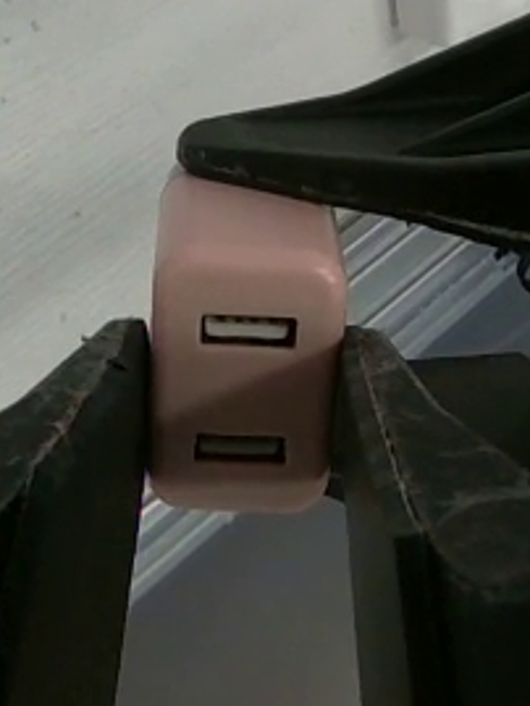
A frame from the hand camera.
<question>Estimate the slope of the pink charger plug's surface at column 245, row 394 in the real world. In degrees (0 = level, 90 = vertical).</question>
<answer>38 degrees</answer>
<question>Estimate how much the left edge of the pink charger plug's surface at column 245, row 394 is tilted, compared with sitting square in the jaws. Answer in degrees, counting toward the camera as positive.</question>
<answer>4</answer>
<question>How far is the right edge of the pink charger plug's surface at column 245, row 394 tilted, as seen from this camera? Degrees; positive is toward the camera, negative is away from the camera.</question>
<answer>-2</answer>
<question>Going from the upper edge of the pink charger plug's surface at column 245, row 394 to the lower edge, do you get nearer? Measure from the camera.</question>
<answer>no</answer>
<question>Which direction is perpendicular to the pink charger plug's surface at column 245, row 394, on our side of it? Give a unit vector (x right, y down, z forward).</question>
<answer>[0.05, 0.44, -0.90]</answer>
